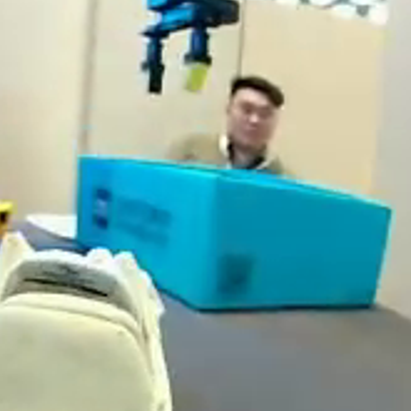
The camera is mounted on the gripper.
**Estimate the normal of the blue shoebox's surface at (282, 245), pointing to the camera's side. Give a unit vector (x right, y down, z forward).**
(0.57, 0.16, -0.81)

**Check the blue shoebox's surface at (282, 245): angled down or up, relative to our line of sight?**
down

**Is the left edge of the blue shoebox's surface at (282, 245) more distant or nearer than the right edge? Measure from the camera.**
nearer

